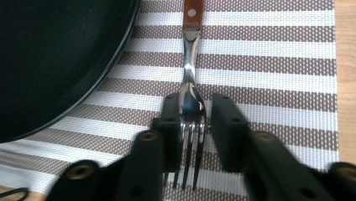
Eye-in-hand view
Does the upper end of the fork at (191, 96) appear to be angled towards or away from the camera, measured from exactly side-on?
Away from the camera

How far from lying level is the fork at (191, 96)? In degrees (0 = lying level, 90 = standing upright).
1 degree

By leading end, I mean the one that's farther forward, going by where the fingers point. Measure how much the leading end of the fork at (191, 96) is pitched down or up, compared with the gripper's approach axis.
Up by 60 degrees

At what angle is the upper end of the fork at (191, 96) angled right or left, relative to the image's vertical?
Left by 2 degrees

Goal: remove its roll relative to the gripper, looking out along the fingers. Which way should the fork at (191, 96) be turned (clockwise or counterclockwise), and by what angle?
Turn it clockwise by 2 degrees

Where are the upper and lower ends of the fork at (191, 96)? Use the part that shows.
(187, 0) and (195, 190)

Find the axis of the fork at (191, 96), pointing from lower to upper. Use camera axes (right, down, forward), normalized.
x=-0.02, y=-0.98, z=0.20

